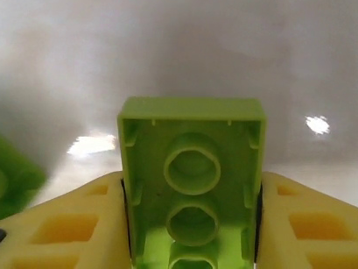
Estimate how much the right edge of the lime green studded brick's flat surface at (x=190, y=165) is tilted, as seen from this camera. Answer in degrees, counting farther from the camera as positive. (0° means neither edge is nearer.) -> -2
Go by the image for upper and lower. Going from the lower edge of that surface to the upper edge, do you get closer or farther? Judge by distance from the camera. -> closer
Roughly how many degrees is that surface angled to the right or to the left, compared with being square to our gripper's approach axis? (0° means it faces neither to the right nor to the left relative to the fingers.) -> 2° left
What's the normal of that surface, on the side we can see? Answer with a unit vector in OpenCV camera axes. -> (-0.07, 0.42, -0.91)
